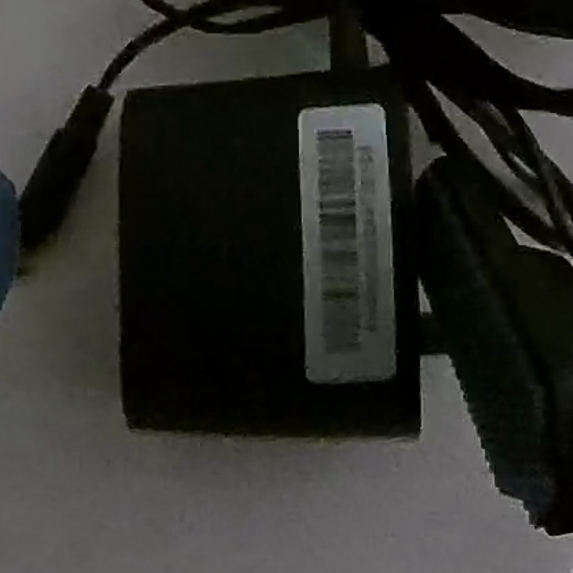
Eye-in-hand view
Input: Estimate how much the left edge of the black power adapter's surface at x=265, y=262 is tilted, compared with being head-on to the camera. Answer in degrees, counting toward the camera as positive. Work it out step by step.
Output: Normal (right, down, forward): (0.00, -0.01, -1.00)
Result: -2
